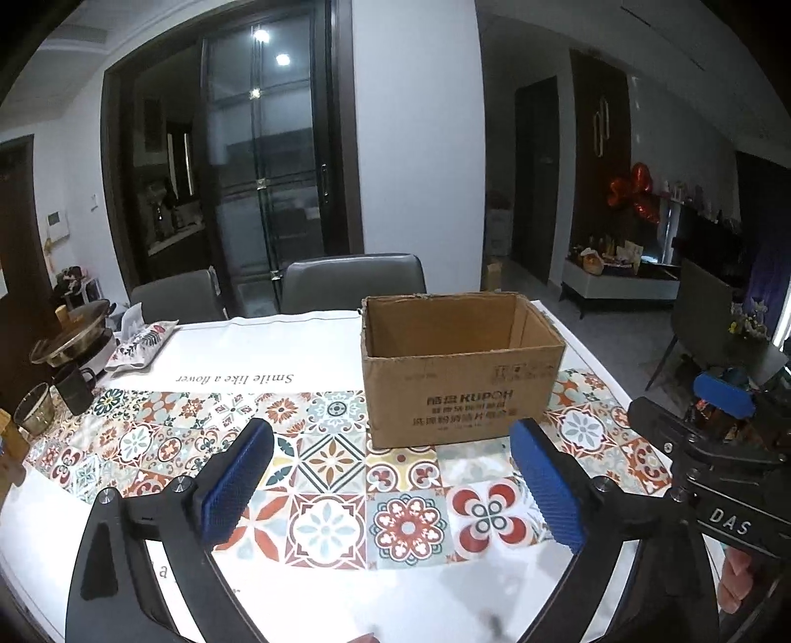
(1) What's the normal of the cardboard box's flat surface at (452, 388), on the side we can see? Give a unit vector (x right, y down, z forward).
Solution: (0.05, 0.50, -0.86)
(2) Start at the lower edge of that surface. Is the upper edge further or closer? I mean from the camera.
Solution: Closer.
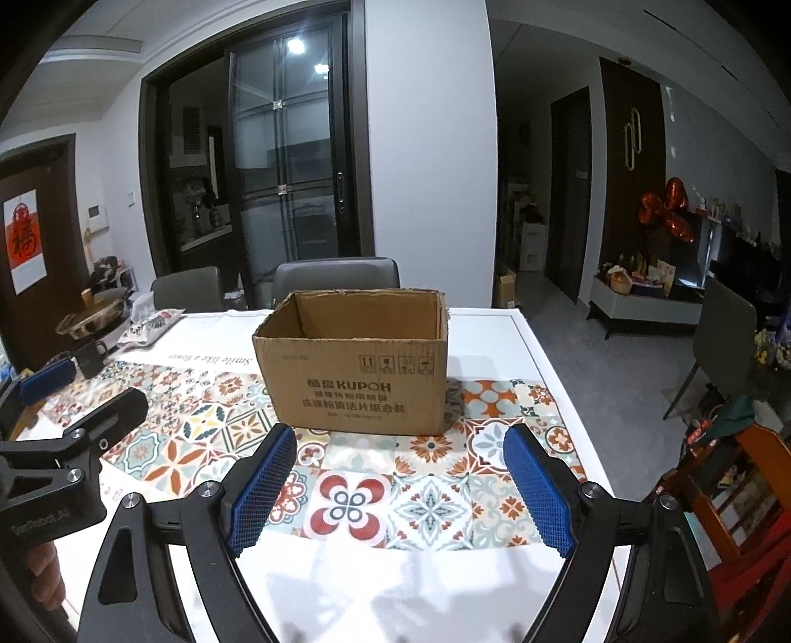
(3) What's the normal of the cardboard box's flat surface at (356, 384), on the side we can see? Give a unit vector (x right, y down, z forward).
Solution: (-0.11, 0.47, -0.88)
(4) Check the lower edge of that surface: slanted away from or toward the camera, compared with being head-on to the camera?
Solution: Away.
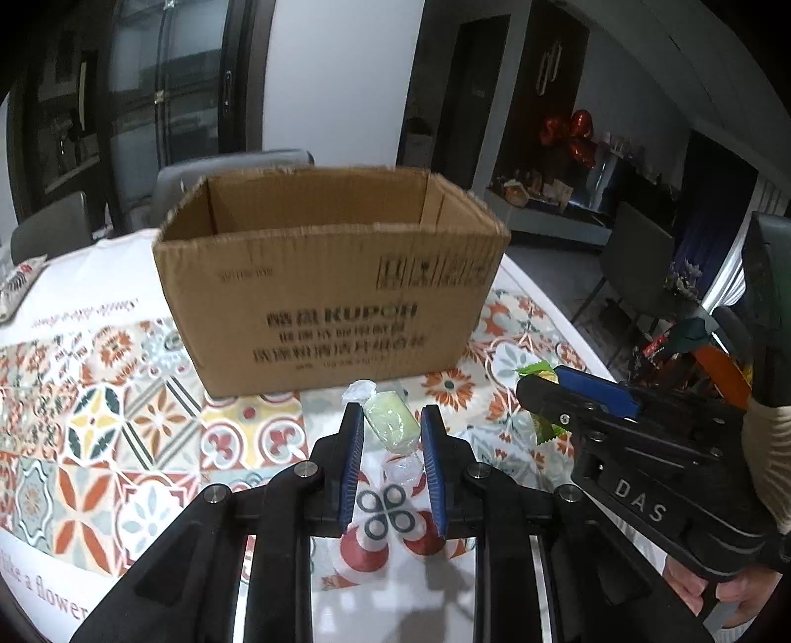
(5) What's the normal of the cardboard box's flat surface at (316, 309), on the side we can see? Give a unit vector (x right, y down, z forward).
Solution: (0.27, 0.69, -0.67)
